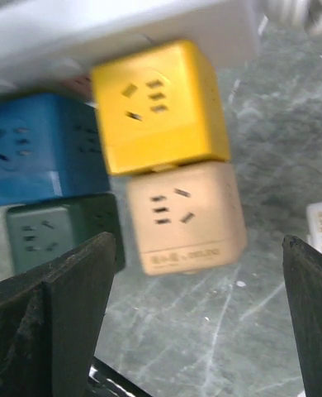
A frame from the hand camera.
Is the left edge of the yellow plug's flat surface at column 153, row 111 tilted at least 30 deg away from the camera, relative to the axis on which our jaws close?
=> no
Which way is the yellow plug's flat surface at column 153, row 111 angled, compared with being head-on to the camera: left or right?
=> left
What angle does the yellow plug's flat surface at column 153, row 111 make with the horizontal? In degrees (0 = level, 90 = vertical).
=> 11 deg
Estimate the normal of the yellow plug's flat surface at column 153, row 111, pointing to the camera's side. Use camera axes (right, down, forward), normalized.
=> (-0.41, 0.05, -0.91)
